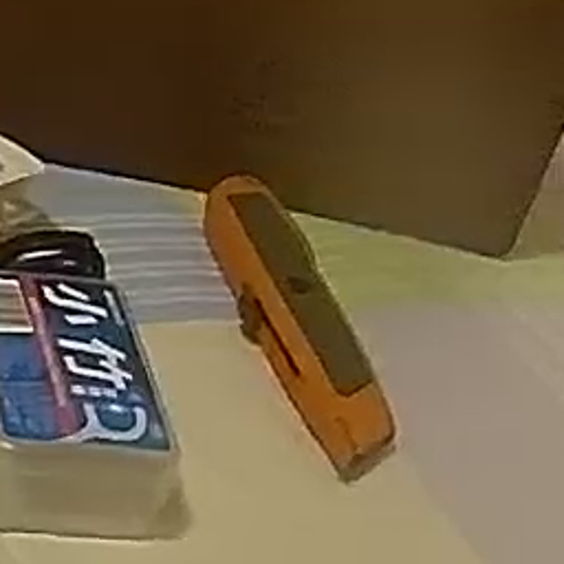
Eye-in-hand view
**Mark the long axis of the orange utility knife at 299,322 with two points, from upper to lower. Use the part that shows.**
219,182 and 374,464

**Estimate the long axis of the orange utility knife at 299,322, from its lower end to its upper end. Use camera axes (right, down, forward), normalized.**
(-0.36, -0.63, 0.69)

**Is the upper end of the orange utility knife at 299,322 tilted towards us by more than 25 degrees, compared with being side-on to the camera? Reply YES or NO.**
NO

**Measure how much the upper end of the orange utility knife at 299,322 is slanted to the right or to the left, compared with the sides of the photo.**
to the left by 29 degrees

